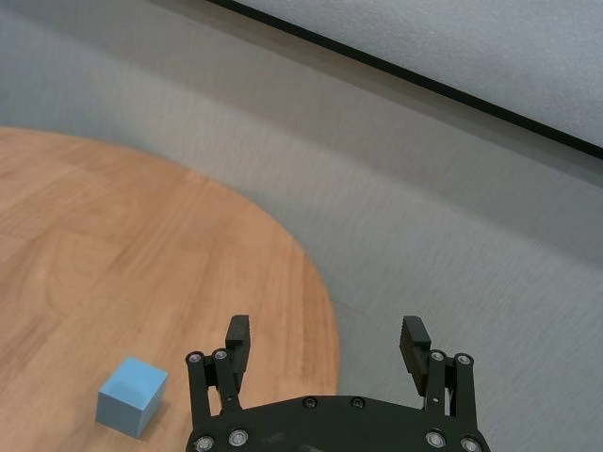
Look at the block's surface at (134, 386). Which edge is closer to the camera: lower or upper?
The lower edge.
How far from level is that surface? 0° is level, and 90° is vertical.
1 degree.
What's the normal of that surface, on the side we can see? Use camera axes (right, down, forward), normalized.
(0.31, -0.83, -0.46)
